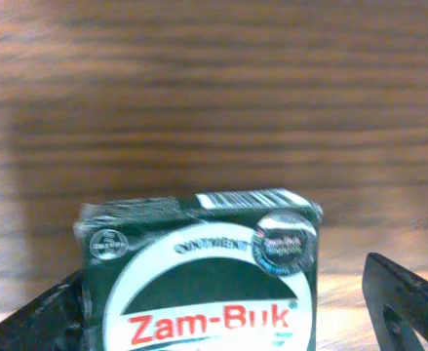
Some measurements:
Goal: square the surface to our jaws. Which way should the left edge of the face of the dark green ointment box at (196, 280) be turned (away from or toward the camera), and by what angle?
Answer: Turn it away from the camera by 6°.
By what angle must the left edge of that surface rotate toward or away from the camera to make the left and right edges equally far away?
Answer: Turn it away from the camera by 2°.
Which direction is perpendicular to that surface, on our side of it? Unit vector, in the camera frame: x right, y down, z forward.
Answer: [0.08, 0.00, -1.00]
